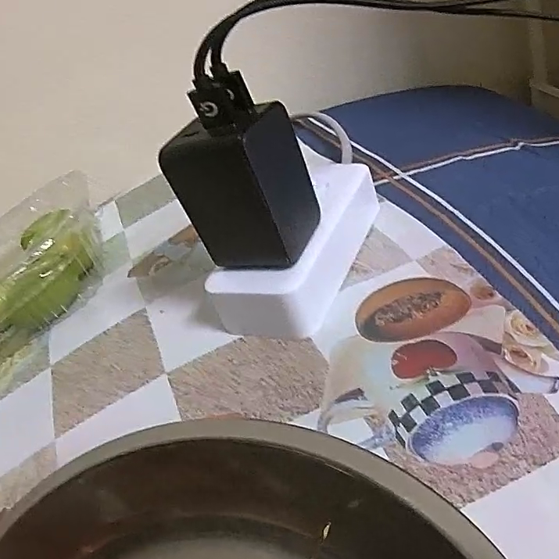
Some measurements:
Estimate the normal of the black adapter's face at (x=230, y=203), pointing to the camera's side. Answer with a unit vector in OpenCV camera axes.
(-0.28, 0.67, -0.68)
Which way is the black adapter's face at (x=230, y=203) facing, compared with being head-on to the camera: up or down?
Down.
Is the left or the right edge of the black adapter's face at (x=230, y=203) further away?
Left.
